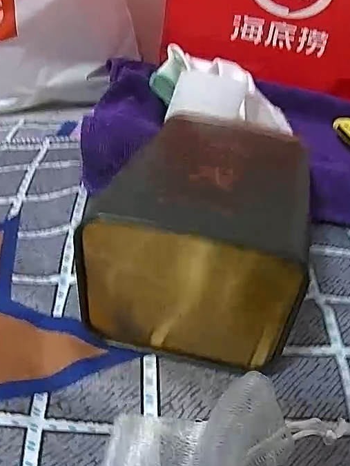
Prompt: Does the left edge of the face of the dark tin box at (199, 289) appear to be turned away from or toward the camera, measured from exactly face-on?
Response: away

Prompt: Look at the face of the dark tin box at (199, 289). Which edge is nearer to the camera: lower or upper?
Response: upper

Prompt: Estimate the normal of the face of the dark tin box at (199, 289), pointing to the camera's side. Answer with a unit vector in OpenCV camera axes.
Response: (-0.23, 0.55, -0.80)

